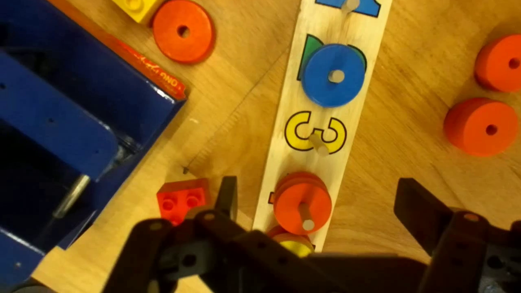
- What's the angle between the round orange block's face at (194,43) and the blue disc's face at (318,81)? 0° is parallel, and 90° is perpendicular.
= 2 degrees
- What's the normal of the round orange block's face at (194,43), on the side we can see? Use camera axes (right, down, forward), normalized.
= (0.02, 0.26, -0.97)
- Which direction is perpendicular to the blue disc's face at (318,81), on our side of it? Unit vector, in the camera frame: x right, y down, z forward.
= (0.05, 0.28, -0.96)
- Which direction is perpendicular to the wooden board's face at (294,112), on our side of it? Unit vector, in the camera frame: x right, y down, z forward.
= (0.02, 0.24, -0.97)
